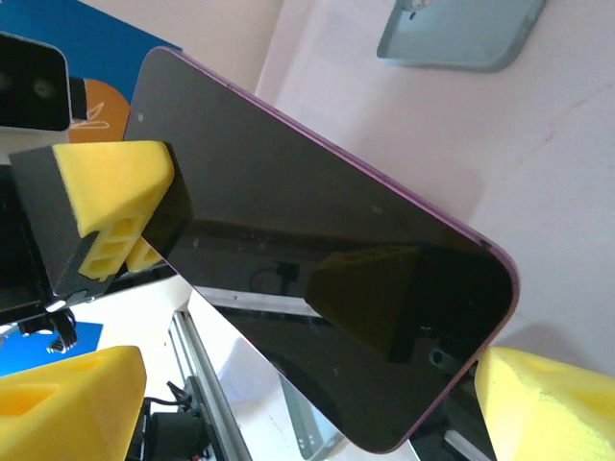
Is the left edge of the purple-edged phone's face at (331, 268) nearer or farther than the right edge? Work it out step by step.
Normal (right, down, forward): [-0.54, 0.09, -0.84]
Result: Farther.
